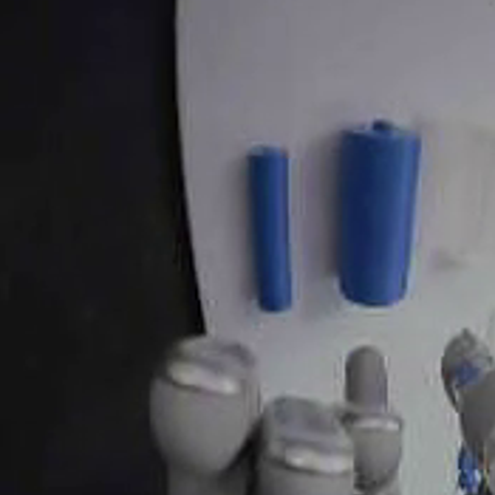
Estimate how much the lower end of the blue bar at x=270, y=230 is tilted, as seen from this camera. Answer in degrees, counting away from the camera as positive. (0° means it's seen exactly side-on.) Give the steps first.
Ends: lower x=276, y=311; upper x=267, y=147
Axis, upper to lower (right, down, forward): (0.11, 0.94, 0.32)
Result: 18

